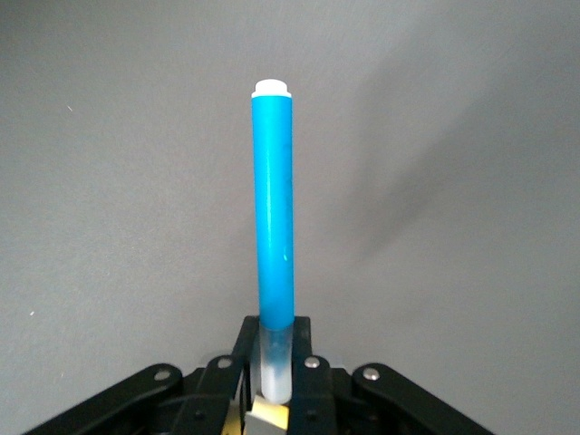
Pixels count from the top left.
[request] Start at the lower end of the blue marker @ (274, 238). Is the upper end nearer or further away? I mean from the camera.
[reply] nearer
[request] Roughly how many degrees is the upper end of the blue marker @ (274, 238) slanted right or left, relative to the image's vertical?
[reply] 1 deg left
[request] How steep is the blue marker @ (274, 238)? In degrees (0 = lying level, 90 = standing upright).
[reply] 3 deg
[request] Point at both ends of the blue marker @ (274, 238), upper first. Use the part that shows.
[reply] (272, 80) and (276, 403)
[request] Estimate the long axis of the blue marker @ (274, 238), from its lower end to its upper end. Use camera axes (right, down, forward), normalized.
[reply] x=0.00, y=-0.98, z=-0.22
